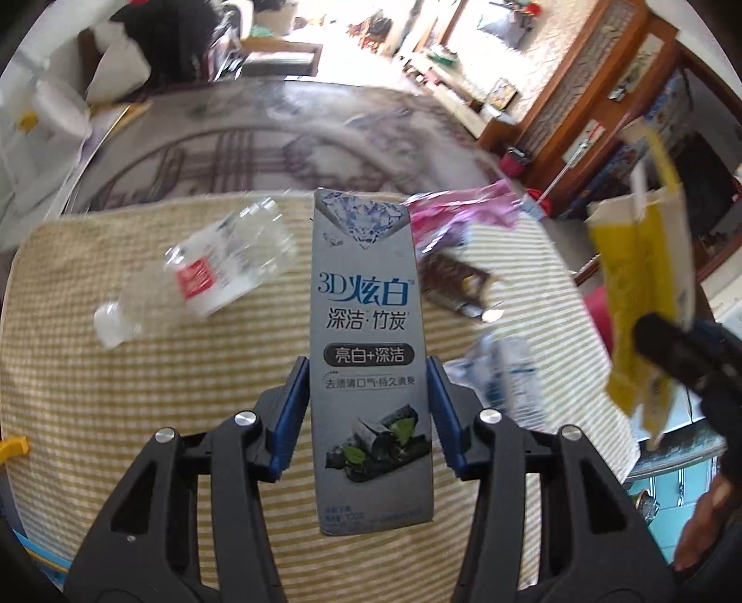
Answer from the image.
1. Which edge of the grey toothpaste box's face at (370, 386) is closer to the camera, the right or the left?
the left edge
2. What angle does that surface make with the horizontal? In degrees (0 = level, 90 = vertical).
10°
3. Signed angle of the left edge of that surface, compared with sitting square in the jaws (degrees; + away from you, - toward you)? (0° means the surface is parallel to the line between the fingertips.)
-15
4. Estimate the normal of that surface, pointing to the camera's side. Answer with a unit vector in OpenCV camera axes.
x=0.27, y=-0.31, z=-0.91
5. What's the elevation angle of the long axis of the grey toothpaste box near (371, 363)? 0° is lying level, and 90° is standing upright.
10°
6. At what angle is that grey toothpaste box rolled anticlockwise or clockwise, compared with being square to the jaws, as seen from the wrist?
3° anticlockwise
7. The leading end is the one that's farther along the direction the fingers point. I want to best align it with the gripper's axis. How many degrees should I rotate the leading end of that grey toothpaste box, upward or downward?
turn it 55° downward
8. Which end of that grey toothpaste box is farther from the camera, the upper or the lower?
the upper end
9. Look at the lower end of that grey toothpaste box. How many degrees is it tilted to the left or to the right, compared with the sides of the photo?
3° to the right
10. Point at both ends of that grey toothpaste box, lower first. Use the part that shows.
(379, 536) and (362, 186)
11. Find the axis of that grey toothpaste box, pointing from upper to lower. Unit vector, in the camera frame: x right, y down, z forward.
x=0.05, y=0.95, z=-0.31
